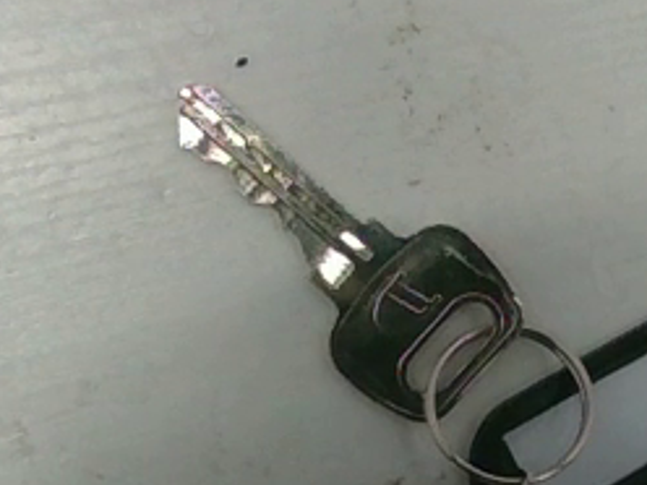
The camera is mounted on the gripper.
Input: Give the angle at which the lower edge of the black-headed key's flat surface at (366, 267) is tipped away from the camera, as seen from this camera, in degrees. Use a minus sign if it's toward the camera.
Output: -1
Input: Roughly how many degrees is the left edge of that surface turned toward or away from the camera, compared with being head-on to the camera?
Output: 6 deg toward
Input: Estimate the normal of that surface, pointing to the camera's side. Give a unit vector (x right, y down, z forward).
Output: [0.06, -0.04, -1.00]
